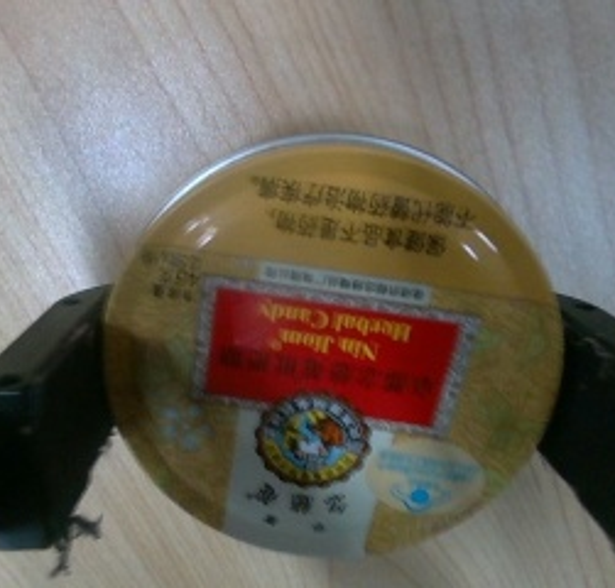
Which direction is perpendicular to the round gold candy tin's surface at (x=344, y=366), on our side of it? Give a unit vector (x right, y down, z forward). (0.00, 0.30, -0.95)
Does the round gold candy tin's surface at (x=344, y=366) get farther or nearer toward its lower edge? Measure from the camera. Farther
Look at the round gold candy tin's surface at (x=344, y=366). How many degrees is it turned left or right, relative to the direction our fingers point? 4° left
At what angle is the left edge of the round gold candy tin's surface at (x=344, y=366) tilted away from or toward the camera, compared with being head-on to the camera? 4° toward
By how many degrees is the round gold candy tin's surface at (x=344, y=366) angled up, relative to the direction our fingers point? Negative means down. 0
